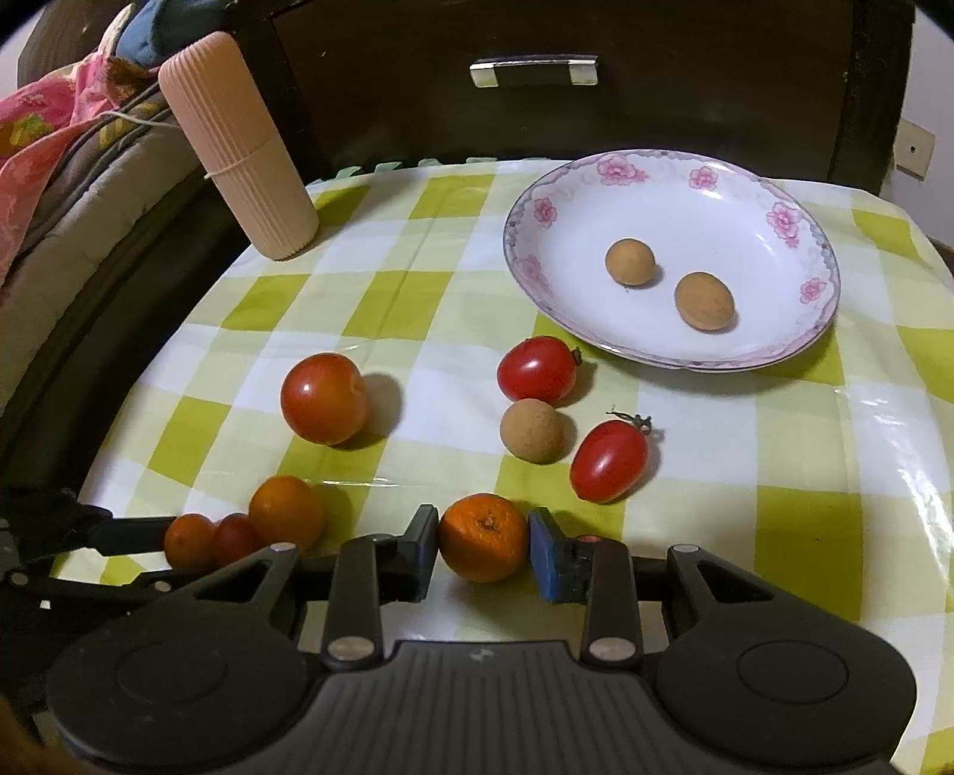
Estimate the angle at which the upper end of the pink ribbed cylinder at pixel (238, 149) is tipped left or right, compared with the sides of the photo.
31 deg left.
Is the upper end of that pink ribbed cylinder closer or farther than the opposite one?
Closer.
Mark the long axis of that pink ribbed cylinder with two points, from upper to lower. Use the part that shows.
(181, 51) and (301, 248)
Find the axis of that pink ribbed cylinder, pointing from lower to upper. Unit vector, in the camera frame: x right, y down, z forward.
x=-0.23, y=-0.53, z=-0.81
